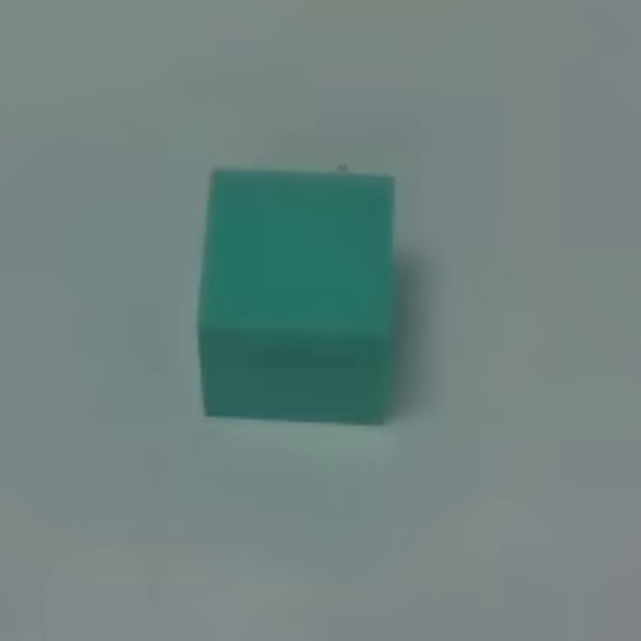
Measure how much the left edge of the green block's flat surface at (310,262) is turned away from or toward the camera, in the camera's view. 3° toward
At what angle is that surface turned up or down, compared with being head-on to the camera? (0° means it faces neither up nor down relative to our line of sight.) 33° up
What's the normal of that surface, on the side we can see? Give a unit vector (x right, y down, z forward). x=0.05, y=-0.52, z=-0.86
